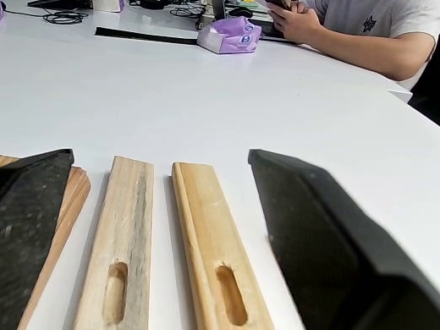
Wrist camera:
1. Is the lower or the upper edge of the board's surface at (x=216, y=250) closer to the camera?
The lower edge.
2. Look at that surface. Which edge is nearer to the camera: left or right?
The left edge.
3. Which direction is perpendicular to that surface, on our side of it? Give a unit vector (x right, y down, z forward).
x=0.23, y=-0.76, z=-0.61
